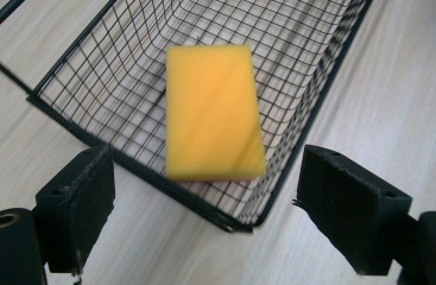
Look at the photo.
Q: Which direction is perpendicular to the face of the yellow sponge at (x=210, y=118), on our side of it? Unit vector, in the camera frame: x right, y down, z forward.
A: [0.10, -0.31, -0.95]
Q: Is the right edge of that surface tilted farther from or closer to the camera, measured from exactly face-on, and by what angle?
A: farther from the camera by 4°
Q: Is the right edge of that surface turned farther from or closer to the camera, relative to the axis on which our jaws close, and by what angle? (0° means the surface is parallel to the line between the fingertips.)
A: closer to the camera by 2°
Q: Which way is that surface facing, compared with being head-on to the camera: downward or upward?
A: upward
